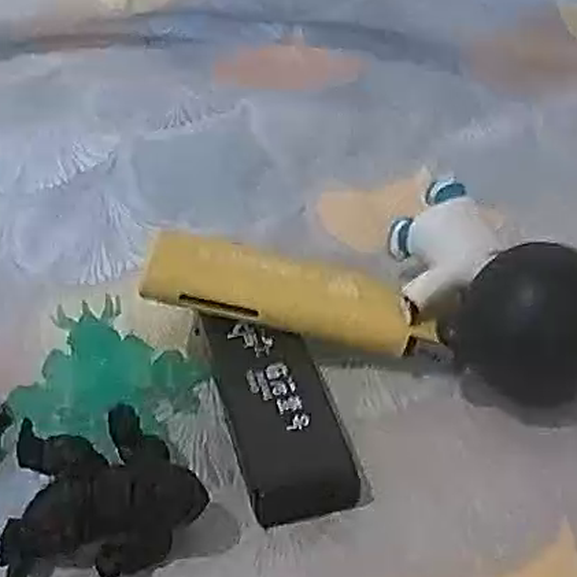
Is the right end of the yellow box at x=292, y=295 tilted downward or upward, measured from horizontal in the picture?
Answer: Down
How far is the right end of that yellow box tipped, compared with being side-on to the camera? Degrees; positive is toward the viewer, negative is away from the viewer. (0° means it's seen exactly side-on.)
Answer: -1
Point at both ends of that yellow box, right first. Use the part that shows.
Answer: x=441, y=336 and x=143, y=257
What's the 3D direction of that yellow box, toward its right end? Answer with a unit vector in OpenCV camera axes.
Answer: [0.97, 0.25, 0.02]
